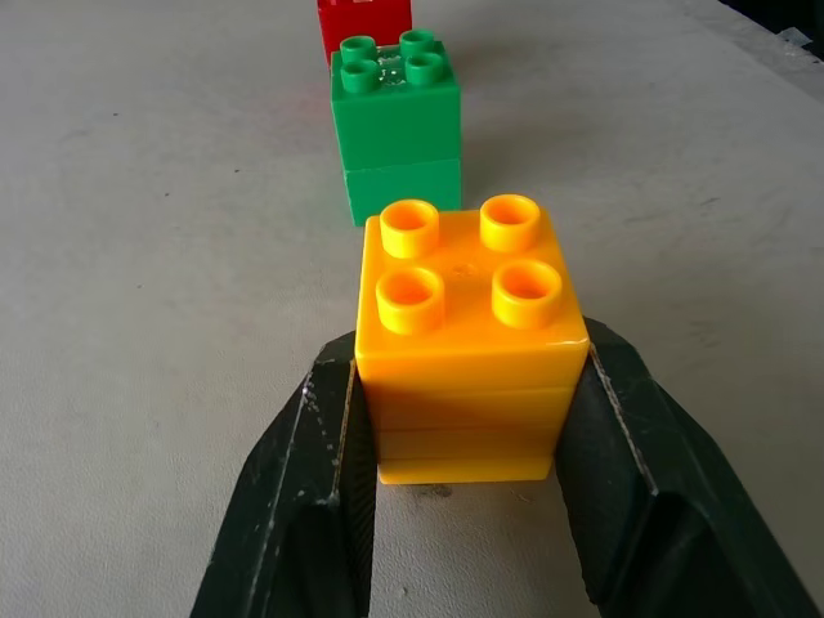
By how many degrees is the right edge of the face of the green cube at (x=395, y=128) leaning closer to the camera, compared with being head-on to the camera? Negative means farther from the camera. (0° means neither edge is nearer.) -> -4
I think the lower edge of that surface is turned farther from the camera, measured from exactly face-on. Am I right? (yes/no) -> Yes.
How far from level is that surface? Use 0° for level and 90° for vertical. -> 89°.
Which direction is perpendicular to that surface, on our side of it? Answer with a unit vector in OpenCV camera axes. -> (0.09, 0.72, -0.69)
